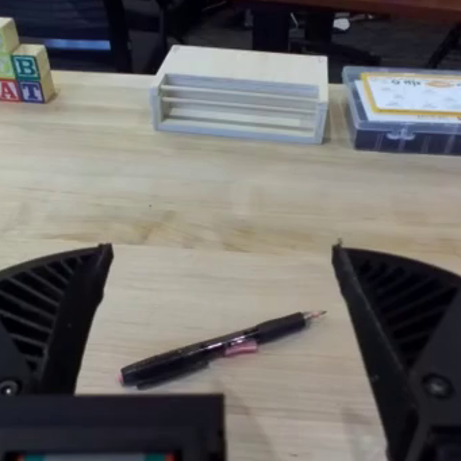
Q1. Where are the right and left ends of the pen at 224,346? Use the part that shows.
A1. 325,312 and 120,382

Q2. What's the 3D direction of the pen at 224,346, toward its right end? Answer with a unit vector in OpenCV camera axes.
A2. x=0.92, y=-0.24, z=0.31

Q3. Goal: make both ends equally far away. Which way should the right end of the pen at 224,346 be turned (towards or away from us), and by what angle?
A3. turn it 14° towards us

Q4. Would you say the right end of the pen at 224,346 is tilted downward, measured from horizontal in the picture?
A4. nope

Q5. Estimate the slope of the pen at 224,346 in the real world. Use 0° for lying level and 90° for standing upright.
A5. 0°

